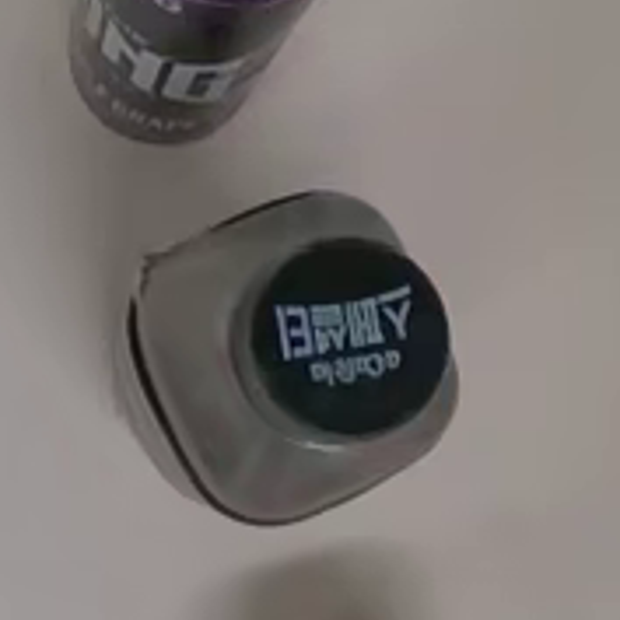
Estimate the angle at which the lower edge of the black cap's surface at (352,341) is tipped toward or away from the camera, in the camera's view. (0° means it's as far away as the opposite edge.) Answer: Toward the camera by 5 degrees.
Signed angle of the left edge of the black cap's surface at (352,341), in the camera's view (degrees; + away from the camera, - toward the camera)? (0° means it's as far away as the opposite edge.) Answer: -14
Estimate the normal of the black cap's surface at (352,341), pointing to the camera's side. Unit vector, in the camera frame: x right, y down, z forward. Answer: x=0.22, y=-0.10, z=-0.97
